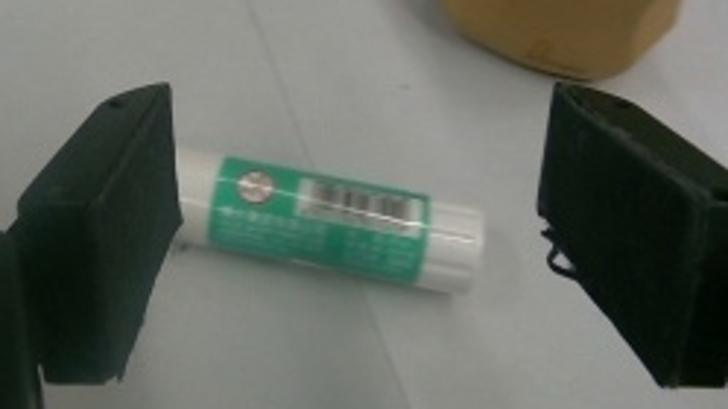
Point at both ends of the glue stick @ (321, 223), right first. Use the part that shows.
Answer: (479, 255) and (167, 191)
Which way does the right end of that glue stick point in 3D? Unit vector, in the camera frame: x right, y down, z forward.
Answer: (0.98, 0.19, 0.04)
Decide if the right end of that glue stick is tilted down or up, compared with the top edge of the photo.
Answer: Down
